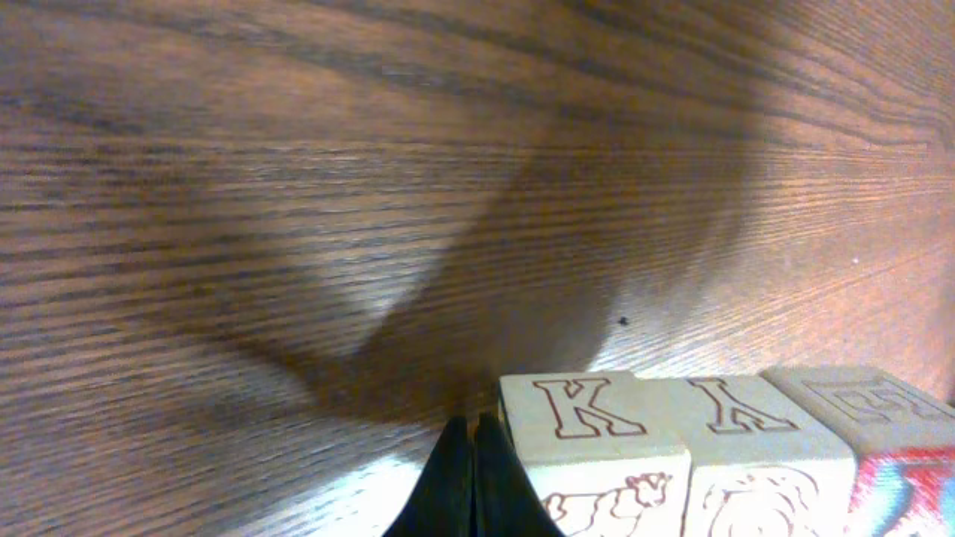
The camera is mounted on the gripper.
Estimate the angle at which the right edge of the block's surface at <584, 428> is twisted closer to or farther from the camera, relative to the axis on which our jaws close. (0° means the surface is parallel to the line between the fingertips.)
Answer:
2 deg farther.
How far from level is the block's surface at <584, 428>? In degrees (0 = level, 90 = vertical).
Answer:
88 deg.
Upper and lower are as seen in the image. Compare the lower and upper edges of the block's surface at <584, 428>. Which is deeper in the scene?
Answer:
Upper.
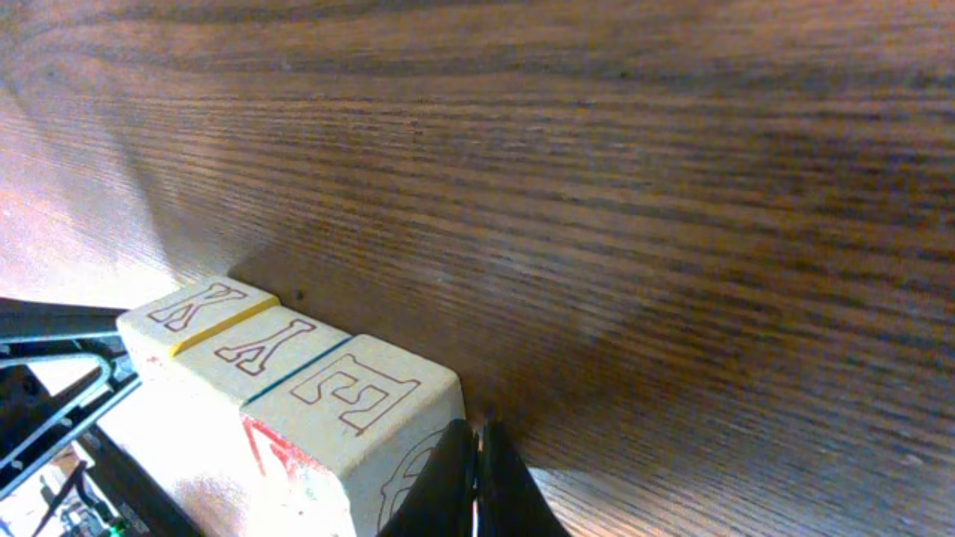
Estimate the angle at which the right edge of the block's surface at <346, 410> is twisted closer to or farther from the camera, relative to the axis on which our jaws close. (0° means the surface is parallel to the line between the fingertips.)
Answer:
2 deg closer.
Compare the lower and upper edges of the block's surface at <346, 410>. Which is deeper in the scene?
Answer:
Upper.
